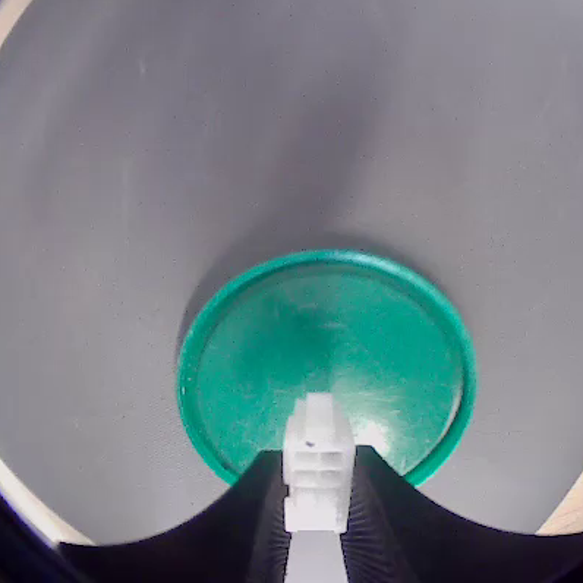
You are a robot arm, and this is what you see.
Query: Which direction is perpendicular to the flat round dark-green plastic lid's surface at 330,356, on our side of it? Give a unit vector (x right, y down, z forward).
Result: [-0.05, 0.08, -1.00]
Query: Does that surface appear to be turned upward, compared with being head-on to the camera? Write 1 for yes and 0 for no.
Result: 0
